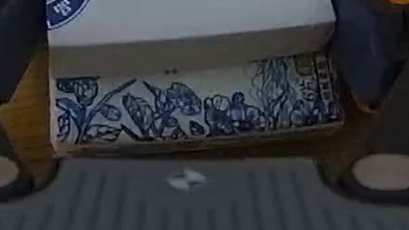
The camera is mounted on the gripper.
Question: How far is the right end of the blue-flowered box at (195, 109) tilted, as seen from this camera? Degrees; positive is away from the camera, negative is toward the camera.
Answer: 6

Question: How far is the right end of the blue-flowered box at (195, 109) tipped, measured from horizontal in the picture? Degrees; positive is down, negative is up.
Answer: -6

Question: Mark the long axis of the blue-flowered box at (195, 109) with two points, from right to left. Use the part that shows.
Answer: (340, 88) and (49, 121)

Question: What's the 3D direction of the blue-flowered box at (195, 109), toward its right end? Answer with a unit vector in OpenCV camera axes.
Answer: [0.99, -0.12, 0.11]

